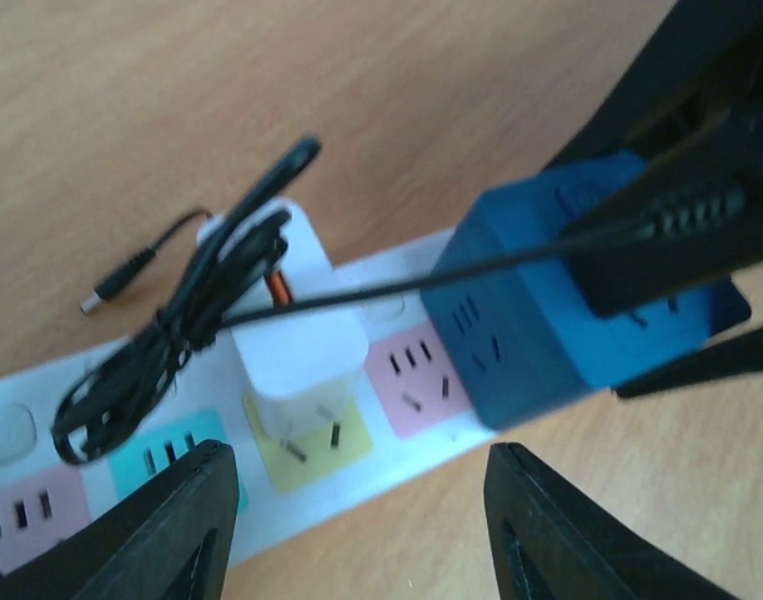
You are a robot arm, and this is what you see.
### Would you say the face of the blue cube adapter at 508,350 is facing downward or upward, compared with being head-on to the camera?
Down

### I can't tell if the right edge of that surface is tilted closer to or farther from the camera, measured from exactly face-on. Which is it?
Closer

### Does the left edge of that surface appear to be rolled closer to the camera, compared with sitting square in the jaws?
No

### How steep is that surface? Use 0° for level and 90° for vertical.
89°

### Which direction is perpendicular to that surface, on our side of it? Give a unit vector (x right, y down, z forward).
x=-0.89, y=0.30, z=-0.34

